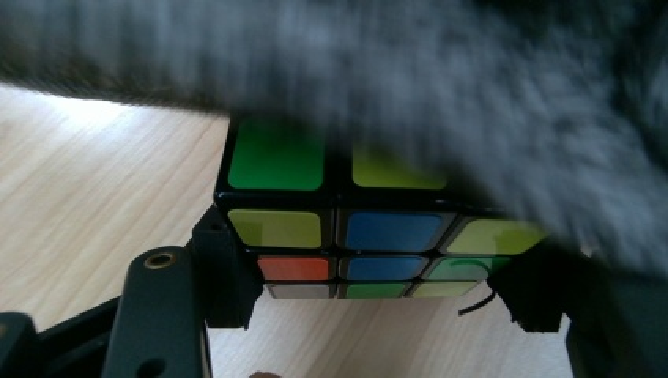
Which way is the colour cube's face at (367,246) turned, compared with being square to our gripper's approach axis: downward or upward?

downward

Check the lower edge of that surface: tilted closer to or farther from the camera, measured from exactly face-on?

farther from the camera

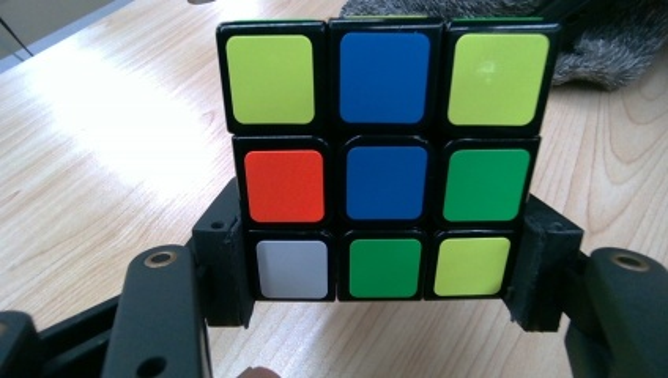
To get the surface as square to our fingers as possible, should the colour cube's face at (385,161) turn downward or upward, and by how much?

turn it upward by 2°

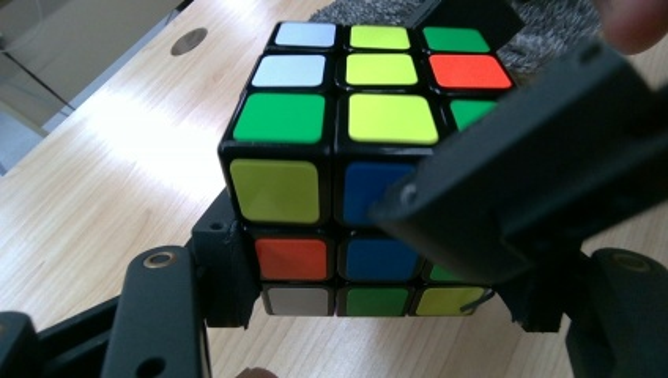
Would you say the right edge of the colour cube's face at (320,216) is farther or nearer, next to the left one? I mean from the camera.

nearer

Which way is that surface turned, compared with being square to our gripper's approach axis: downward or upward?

downward

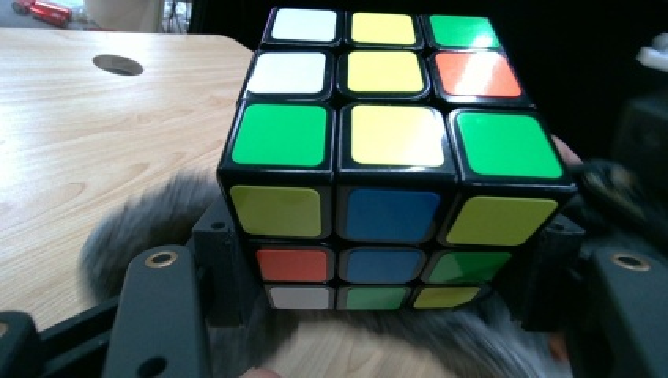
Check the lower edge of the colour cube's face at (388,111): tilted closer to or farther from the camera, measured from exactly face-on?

closer to the camera

